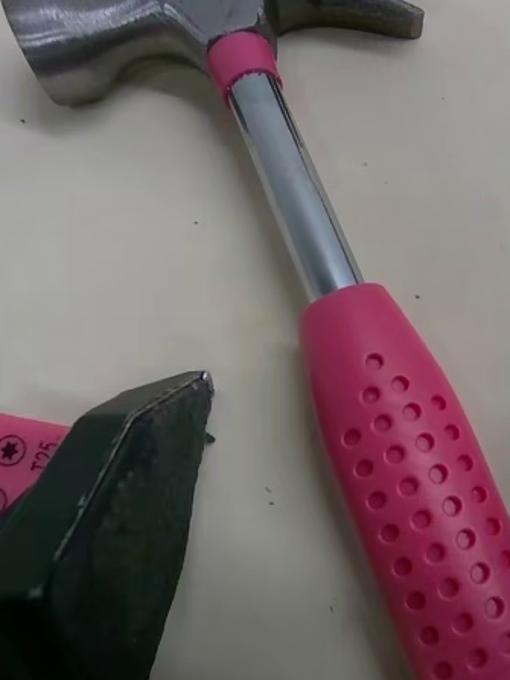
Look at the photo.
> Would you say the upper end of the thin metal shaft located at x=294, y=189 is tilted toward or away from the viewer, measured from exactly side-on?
Away.
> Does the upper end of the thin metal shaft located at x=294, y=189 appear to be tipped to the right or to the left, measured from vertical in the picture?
Left.
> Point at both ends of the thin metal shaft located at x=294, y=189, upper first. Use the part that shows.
x=247, y=75 and x=336, y=291
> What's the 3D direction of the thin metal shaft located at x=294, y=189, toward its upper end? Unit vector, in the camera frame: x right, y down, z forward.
(-0.33, -0.90, 0.30)
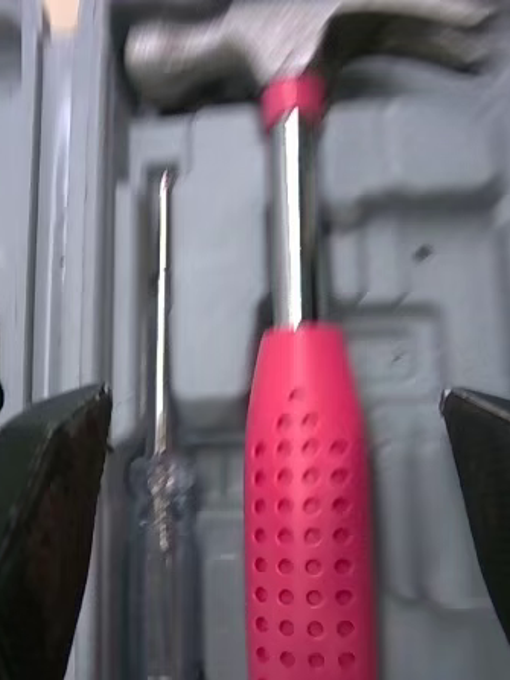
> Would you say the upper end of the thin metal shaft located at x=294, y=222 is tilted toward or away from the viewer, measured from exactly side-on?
Away.
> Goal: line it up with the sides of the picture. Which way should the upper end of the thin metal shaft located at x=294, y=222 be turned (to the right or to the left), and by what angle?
Turn it right by 2 deg.
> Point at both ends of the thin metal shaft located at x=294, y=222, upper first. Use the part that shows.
x=290, y=110 and x=297, y=327
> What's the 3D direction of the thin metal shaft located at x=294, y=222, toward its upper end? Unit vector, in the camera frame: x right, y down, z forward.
(-0.02, -0.98, 0.18)
